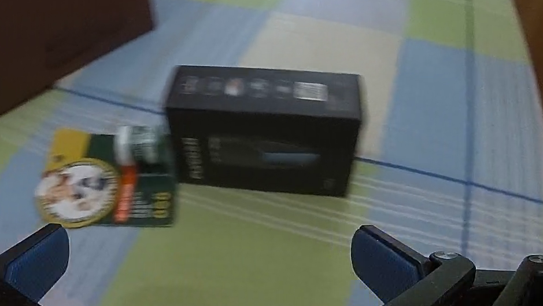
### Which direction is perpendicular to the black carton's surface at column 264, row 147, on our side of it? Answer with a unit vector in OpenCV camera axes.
x=-0.09, y=0.73, z=-0.68

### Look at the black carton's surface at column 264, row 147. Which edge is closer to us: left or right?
the right edge

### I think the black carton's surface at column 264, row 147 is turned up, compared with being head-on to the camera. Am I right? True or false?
false

